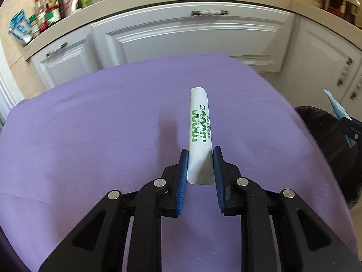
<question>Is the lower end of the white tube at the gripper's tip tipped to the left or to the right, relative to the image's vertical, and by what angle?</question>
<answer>1° right.</answer>
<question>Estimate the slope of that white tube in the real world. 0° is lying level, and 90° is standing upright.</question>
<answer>10°.</answer>
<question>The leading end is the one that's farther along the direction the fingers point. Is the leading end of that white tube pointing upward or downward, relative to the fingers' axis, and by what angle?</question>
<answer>42° up.</answer>
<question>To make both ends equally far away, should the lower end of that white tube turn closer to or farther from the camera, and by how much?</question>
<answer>Turn it 28° farther from the camera.</answer>
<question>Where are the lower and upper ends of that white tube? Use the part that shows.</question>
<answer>column 201, row 185 and column 199, row 87</answer>
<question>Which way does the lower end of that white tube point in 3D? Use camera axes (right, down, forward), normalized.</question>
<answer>(-0.04, 0.90, -0.42)</answer>
